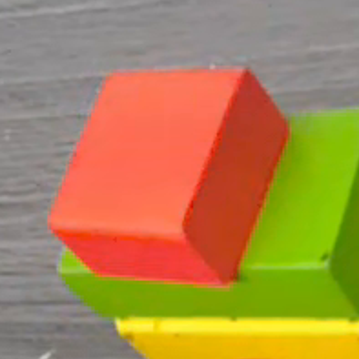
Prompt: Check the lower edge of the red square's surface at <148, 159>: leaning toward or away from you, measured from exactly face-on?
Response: Toward.

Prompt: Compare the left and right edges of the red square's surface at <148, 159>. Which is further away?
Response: Left.

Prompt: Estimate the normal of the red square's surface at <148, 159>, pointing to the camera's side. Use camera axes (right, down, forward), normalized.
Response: [-0.52, -0.58, -0.62]

